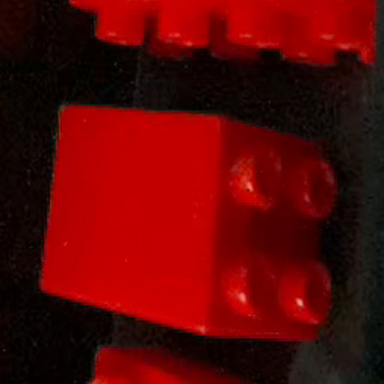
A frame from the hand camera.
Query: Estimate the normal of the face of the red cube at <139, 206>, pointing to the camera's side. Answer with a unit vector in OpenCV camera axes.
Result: x=-0.56, y=-0.08, z=-0.83
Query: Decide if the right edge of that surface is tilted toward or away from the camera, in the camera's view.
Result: toward the camera
